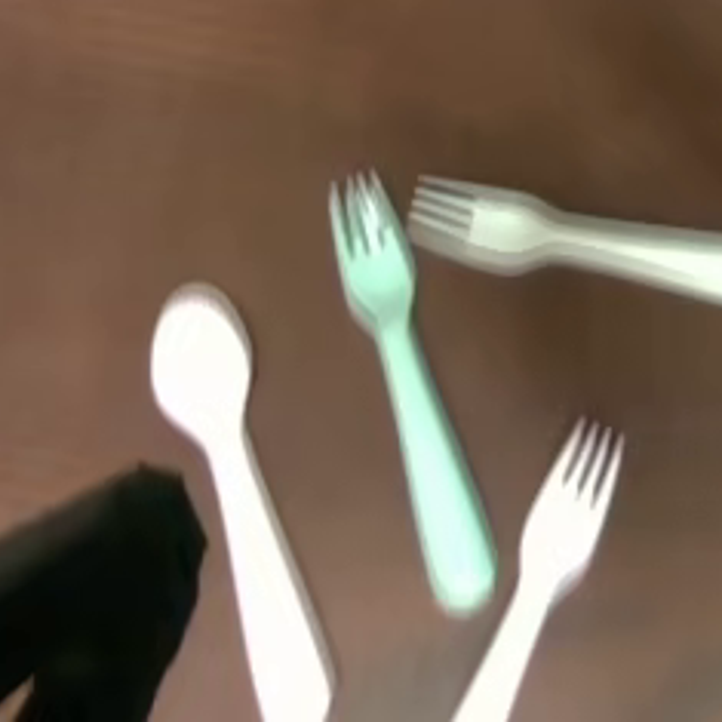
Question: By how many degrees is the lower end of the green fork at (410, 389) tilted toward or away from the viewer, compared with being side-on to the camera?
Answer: Toward by 12 degrees

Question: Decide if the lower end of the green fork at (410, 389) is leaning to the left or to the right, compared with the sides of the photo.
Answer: Right

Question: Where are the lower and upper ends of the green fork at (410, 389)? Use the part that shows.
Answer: (475, 611) and (349, 178)

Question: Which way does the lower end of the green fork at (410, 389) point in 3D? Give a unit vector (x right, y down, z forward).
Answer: (0.27, 0.93, -0.23)

